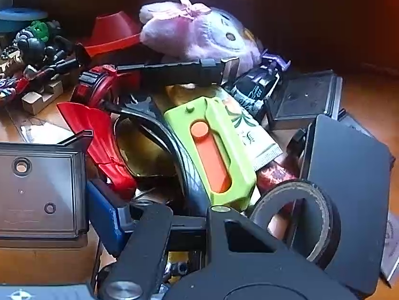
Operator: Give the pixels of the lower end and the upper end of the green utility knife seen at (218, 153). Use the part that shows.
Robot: (240, 210) and (192, 96)
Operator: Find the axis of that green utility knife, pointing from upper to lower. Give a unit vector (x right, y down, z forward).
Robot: x=0.34, y=0.79, z=-0.52
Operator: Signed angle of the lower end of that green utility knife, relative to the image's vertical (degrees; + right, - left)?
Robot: 23
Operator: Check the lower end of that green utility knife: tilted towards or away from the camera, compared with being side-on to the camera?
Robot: towards
